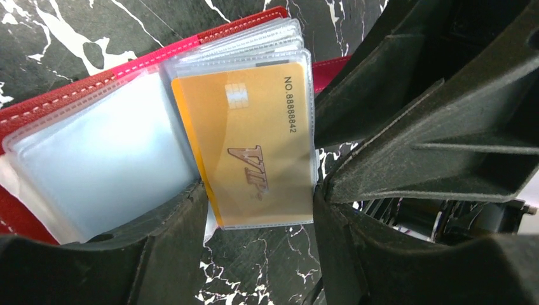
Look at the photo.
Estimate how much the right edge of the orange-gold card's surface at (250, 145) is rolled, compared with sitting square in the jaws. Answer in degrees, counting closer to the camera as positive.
3
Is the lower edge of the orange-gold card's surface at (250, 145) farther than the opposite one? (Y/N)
Y
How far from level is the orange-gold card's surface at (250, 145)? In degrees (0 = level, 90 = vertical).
49°
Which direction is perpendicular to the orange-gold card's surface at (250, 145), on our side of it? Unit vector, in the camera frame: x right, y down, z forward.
[-0.03, 0.51, -0.86]
